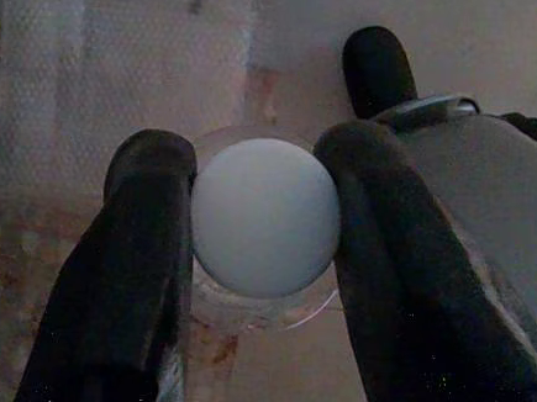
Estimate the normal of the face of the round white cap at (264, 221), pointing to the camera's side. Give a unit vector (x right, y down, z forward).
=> [0.00, -0.05, -1.00]
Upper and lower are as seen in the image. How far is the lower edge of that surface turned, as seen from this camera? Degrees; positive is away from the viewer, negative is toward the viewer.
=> -1
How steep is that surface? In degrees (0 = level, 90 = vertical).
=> 23°
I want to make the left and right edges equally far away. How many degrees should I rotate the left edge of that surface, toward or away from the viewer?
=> 0°
